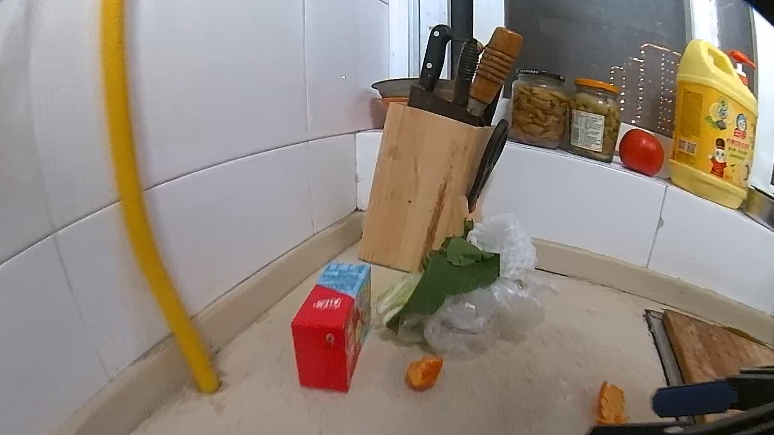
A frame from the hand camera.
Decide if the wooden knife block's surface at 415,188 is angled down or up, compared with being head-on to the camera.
down
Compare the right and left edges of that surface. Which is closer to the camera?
the right edge
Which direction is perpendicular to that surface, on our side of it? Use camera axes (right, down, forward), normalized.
[-0.52, 0.23, -0.82]
